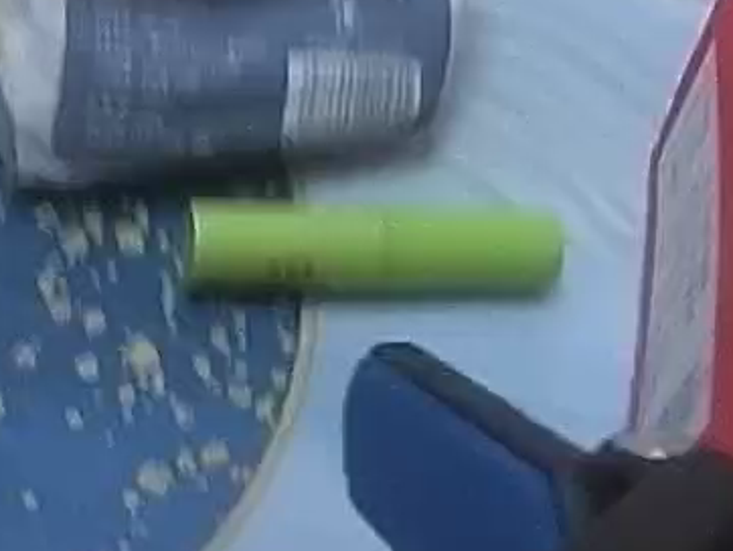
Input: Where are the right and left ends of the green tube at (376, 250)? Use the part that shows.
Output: (563, 252) and (188, 246)
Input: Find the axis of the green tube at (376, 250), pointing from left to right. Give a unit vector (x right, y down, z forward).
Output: (0.96, 0.02, 0.28)
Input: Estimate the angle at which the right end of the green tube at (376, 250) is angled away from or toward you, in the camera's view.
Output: away by 17°
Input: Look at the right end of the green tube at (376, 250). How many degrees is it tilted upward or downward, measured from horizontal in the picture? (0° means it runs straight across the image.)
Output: down by 1°
